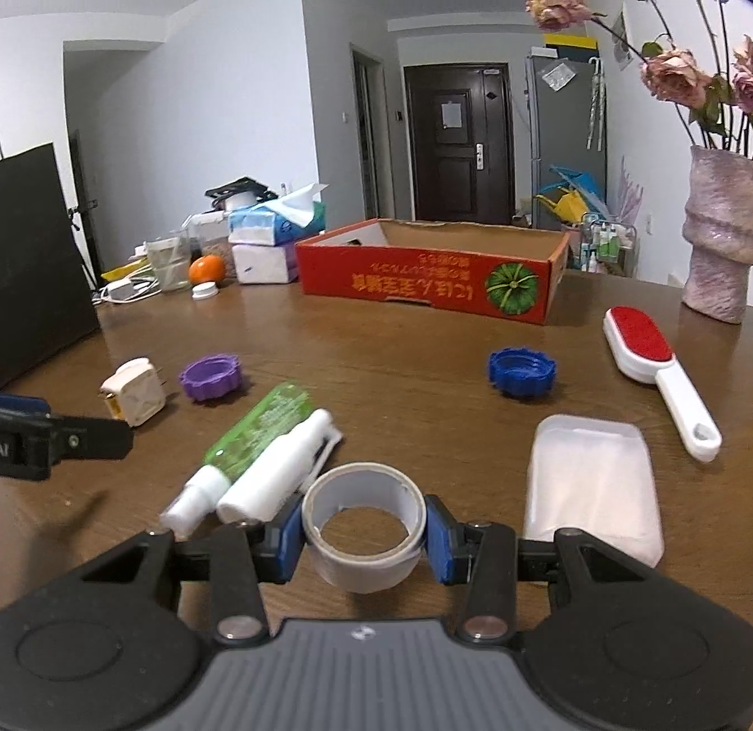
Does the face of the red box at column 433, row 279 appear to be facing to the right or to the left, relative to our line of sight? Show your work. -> Normal (right, down, forward): x=-0.48, y=0.46, z=-0.75
Result: left
